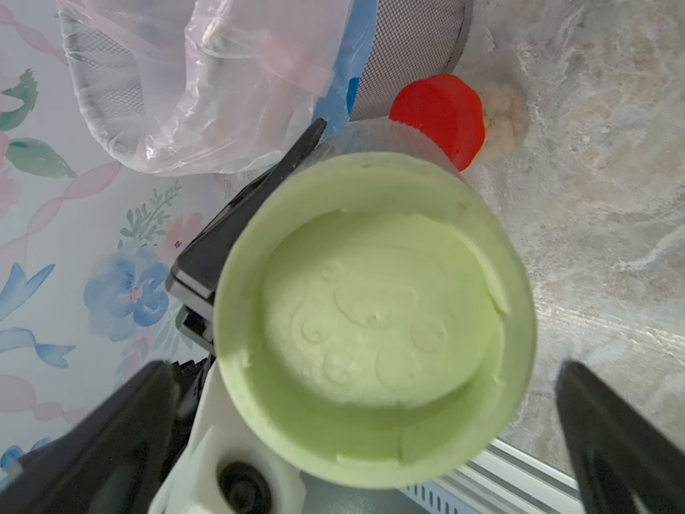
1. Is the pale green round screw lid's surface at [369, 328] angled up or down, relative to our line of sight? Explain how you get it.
Normal (right, down, forward): (-0.15, 0.39, -0.91)
Result: Down.
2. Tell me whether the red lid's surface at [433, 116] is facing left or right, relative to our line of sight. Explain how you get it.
Normal (right, down, forward): (-0.67, 0.29, -0.68)
Result: Left.
